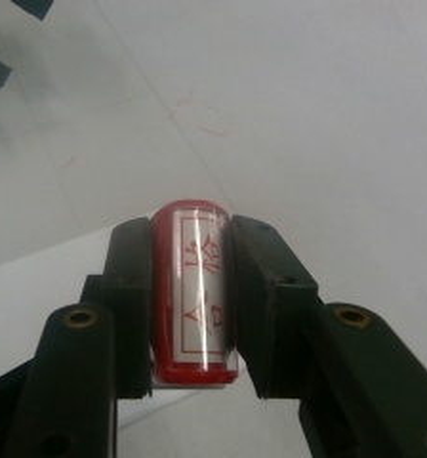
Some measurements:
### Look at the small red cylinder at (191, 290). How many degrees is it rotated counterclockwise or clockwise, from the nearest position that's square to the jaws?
1 degree counterclockwise.

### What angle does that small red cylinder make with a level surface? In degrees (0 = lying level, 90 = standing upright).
8 degrees.

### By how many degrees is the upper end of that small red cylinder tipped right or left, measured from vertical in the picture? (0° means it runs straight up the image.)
3 degrees left.

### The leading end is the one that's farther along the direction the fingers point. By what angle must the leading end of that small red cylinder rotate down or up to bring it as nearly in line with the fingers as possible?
Turn it 49 degrees down.

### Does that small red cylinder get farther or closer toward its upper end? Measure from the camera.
Farther.

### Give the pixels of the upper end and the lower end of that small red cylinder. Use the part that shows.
(187, 201) and (195, 385)

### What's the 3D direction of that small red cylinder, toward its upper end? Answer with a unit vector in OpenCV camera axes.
x=-0.07, y=-0.92, z=0.39

